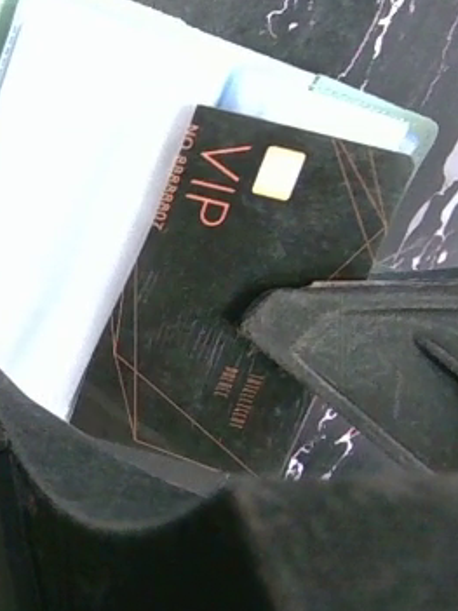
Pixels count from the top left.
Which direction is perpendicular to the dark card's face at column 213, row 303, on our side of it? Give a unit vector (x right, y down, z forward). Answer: x=0.26, y=0.32, z=-0.91
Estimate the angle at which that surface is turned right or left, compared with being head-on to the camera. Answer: 15° right
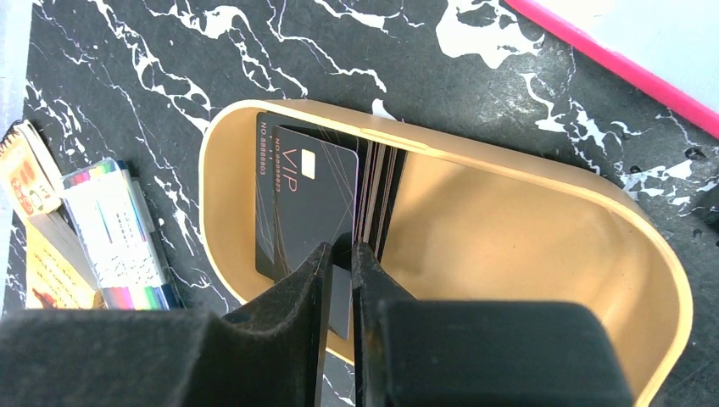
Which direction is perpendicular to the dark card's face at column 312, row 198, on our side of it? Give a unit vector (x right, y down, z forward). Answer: x=-0.56, y=0.27, z=-0.78
